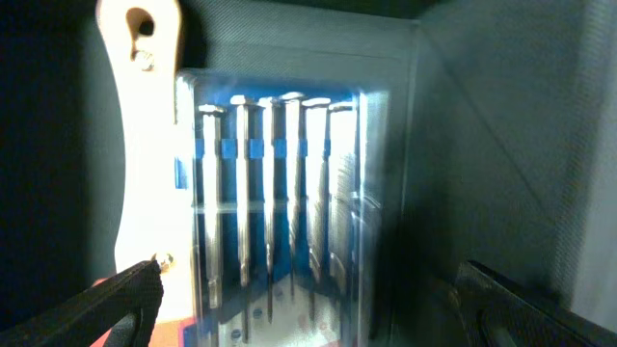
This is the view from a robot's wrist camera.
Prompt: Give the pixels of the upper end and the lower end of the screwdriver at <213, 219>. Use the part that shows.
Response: <210, 104> and <216, 346>

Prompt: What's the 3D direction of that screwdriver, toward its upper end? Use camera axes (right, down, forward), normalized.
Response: [0.02, -0.99, -0.14]

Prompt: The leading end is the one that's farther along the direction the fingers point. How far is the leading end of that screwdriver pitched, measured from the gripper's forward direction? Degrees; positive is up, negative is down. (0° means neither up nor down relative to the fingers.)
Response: 73

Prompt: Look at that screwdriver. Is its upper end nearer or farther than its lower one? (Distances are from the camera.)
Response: Nearer.

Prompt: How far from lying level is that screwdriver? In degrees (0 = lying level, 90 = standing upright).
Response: 2°.

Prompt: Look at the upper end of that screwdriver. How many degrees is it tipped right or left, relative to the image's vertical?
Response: 1° left.

